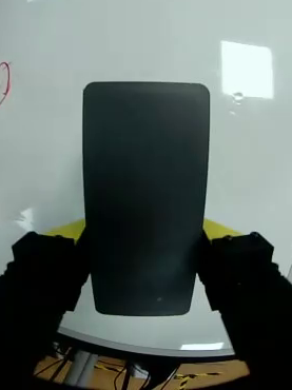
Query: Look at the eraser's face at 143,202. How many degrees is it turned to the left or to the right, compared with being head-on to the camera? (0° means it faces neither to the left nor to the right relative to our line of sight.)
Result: 0 degrees
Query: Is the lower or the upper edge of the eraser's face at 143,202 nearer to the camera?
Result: The upper edge
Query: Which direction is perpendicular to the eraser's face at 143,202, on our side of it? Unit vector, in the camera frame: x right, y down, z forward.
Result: [0.01, 0.30, -0.95]
